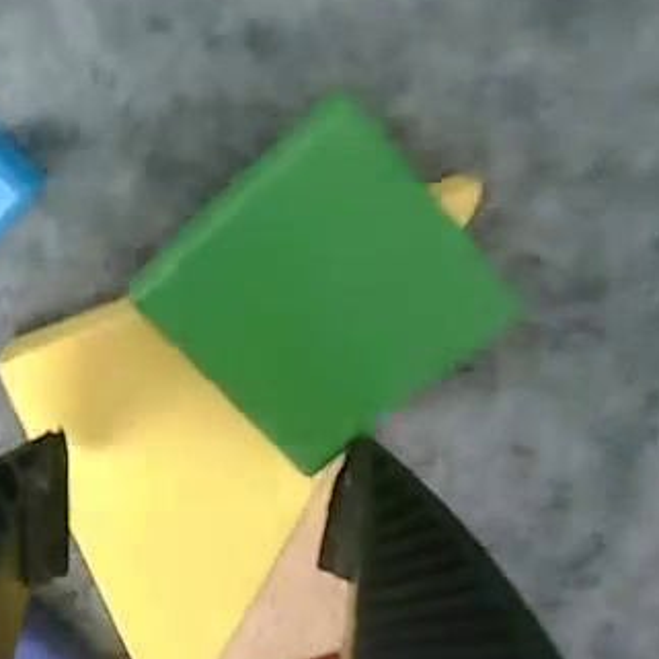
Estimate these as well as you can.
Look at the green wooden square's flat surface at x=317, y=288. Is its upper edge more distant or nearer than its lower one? Nearer.
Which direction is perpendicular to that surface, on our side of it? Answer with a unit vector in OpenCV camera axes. (0.14, 0.37, -0.92)
